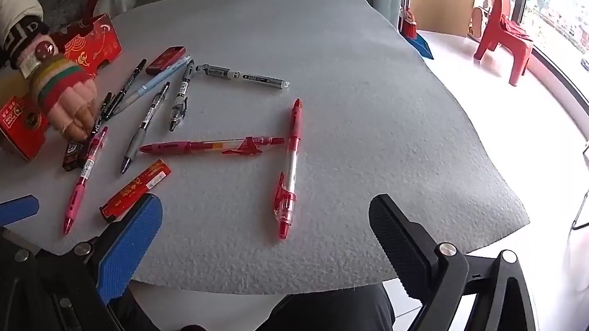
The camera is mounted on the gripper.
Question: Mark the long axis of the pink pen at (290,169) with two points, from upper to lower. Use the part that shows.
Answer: (299,98) and (279,239)

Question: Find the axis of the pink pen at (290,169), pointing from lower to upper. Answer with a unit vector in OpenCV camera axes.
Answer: [0.10, -0.81, 0.58]

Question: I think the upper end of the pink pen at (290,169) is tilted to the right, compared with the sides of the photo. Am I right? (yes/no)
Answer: Yes.

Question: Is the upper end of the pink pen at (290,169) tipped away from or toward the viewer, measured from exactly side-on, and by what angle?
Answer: Away by 37°.

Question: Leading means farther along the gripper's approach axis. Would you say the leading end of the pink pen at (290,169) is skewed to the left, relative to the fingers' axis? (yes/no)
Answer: No.

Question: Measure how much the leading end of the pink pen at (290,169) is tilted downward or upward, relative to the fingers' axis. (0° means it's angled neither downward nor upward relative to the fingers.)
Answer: Up by 31°.

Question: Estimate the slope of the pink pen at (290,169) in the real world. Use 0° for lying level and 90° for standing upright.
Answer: 0°.

